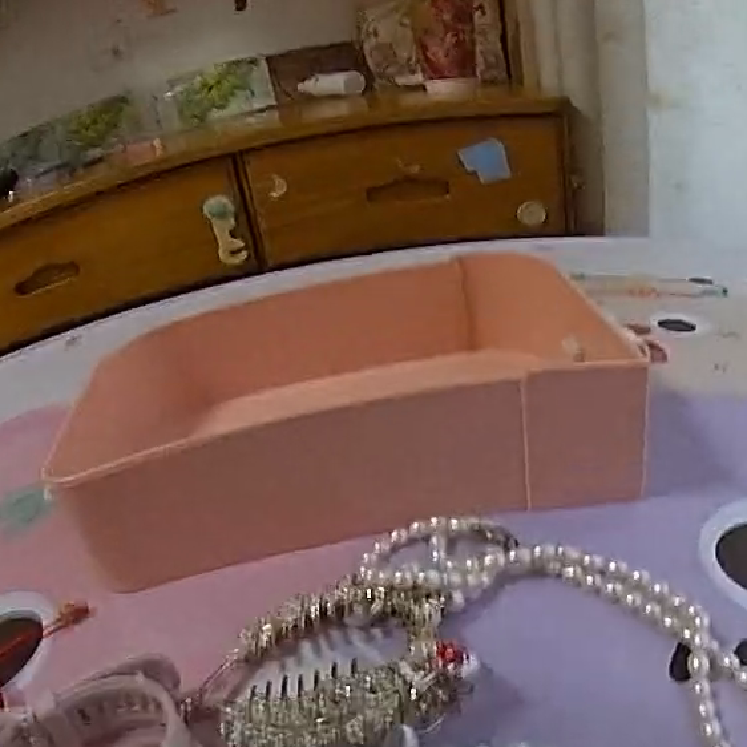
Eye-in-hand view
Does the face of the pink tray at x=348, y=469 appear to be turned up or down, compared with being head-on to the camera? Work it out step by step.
Normal (right, down, forward): [0.07, 0.40, -0.91]
Result: Down
